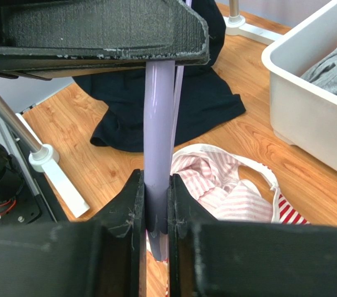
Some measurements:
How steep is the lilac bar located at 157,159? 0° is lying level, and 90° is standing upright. 57 deg
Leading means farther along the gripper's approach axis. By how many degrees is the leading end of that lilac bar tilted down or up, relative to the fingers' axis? up by 63 deg
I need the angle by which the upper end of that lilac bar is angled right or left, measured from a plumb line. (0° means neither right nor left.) right by 24 deg
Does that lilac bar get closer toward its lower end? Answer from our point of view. no
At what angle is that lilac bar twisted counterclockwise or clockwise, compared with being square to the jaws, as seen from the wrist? clockwise by 3 deg
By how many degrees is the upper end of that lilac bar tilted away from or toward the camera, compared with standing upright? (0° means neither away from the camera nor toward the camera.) away from the camera by 25 deg
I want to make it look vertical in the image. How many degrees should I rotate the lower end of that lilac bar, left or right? turn it right by 2 deg
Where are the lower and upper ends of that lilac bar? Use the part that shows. 155,260 and 160,61
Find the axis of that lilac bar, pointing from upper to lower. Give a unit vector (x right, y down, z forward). (-0.04, 0.92, 0.40)
